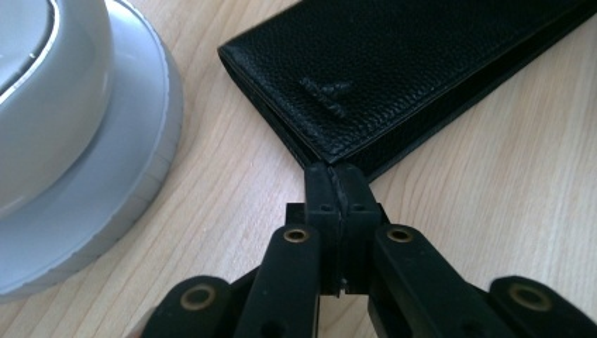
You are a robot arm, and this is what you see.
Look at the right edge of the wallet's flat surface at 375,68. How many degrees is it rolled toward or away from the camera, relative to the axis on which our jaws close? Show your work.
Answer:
Normal (right, down, forward): x=-0.06, y=-0.39, z=-0.92
Line between the fingertips: x=1.00, y=0.00, z=0.00
Result: Toward by 3 degrees.
